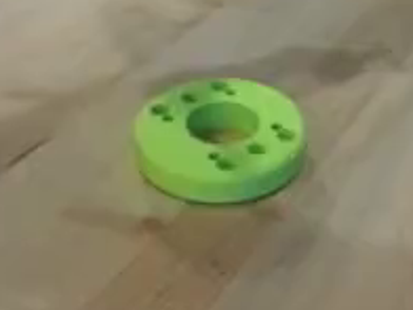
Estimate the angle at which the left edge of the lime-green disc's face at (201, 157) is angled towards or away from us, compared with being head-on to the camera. 3° away
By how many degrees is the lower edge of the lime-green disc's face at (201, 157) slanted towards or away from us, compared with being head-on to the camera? 49° towards
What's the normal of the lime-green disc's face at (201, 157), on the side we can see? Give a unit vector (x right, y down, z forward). (-0.03, -0.75, -0.66)
